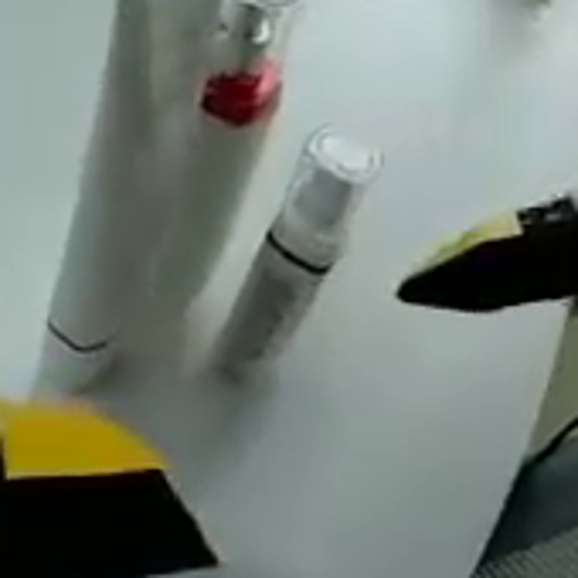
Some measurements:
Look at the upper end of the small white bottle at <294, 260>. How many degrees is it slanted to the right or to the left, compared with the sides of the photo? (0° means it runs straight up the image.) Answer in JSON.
{"direction": "right", "degrees": 28}

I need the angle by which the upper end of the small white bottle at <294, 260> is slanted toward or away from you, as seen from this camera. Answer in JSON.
{"direction": "toward", "degrees": 38}

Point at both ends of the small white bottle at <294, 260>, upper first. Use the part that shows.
<351, 141> and <229, 374>

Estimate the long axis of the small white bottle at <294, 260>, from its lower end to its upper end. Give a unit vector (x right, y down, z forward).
(0.38, -0.68, -0.62)

